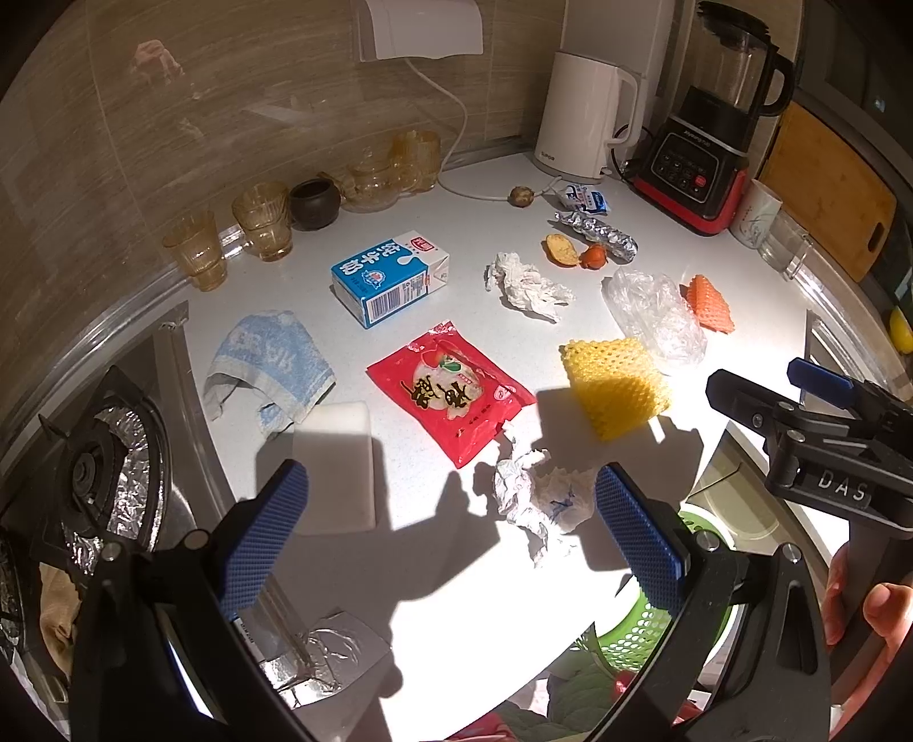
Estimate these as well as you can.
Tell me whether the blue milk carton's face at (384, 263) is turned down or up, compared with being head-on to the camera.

up

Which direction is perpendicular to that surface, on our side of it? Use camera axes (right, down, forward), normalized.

x=0.05, y=-0.52, z=-0.85

